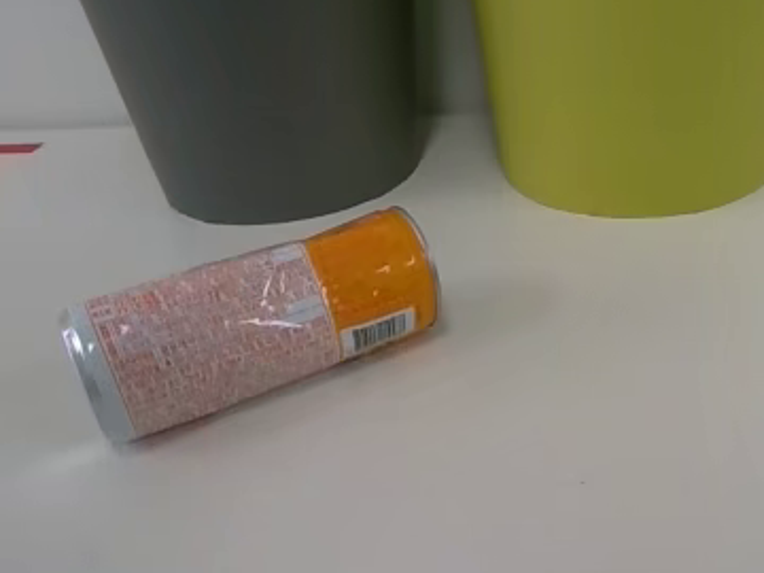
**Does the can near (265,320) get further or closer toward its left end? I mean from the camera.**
closer

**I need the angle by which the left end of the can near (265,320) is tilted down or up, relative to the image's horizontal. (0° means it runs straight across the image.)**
down by 20 deg

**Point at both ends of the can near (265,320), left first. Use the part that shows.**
(84,388) and (431,259)

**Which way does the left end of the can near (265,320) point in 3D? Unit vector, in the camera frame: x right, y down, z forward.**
[-0.90, 0.34, -0.28]

